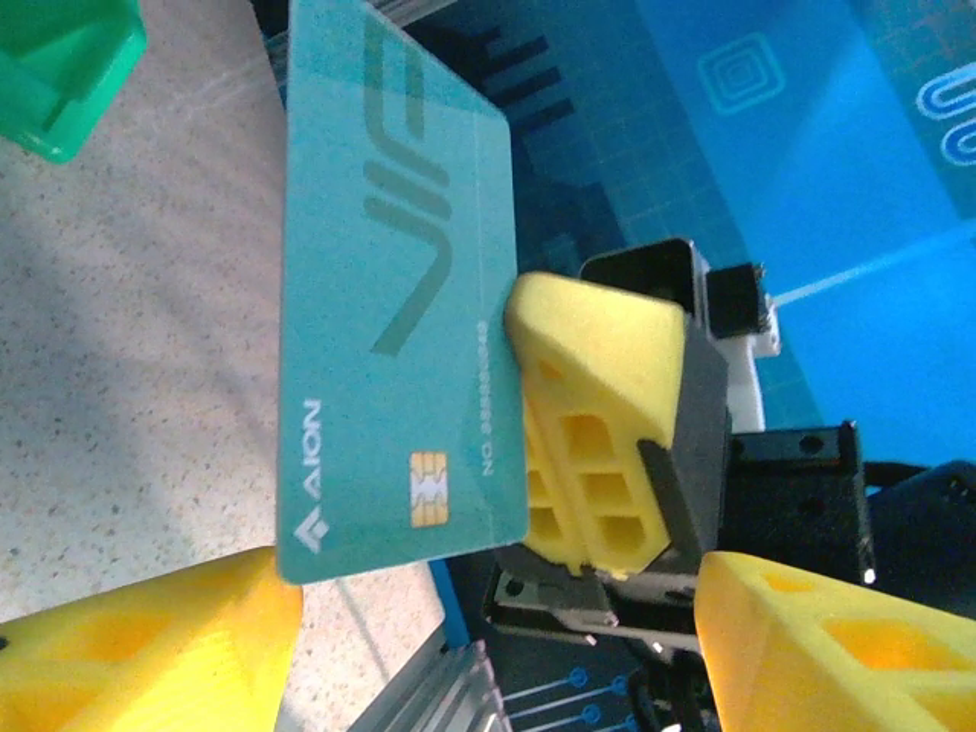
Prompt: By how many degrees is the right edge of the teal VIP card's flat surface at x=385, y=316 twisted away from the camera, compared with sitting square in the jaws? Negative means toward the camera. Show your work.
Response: Normal (right, down, forward): (0.80, -0.13, -0.59)
Line between the fingertips: (1.00, 0.00, -0.02)
Result: 54

